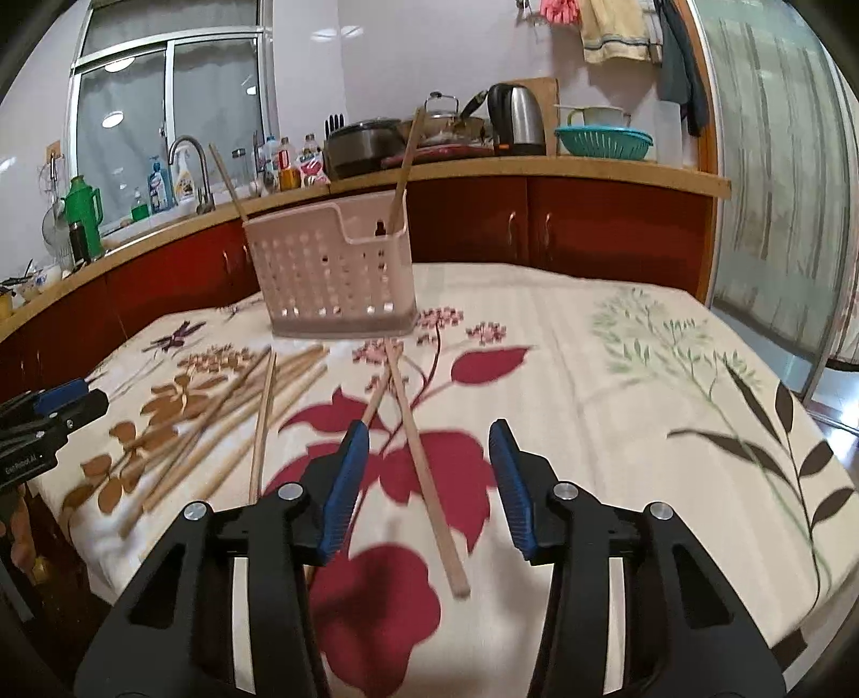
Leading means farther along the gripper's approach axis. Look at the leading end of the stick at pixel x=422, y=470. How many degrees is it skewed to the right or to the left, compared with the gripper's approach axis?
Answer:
14° to the left
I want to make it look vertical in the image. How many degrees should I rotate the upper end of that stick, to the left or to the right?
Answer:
turn it 17° to the right
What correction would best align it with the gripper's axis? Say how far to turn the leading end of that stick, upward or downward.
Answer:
turn it 16° downward
